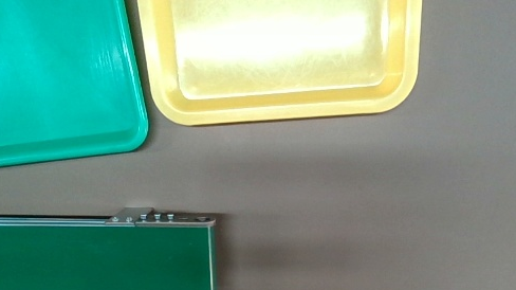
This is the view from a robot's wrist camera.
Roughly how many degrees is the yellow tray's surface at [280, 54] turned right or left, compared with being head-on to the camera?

1° left.

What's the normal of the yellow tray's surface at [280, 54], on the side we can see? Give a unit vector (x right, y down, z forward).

[-0.07, 0.10, -0.99]

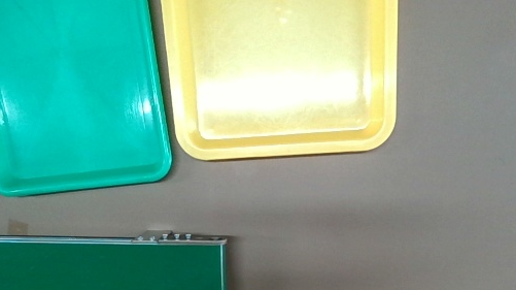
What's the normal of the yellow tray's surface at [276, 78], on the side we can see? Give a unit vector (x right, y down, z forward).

[-0.08, 0.00, -1.00]

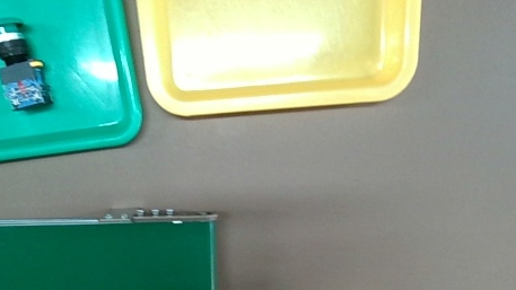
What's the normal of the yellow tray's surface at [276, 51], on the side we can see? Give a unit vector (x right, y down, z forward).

[0.09, 0.03, -1.00]

